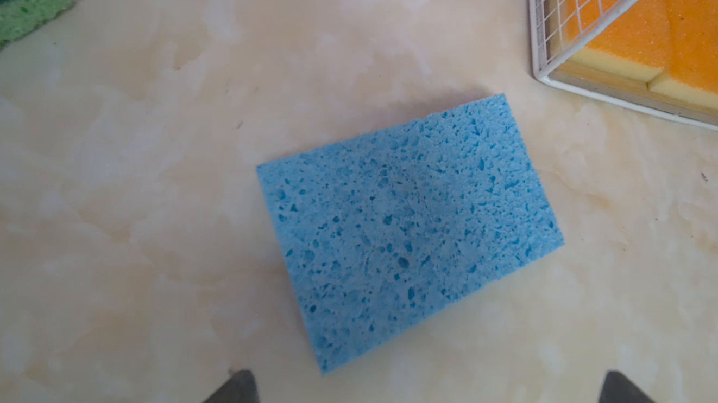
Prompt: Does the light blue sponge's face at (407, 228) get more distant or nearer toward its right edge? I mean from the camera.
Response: more distant

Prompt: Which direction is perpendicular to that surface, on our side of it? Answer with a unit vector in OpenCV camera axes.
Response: (0.15, -0.20, -0.97)

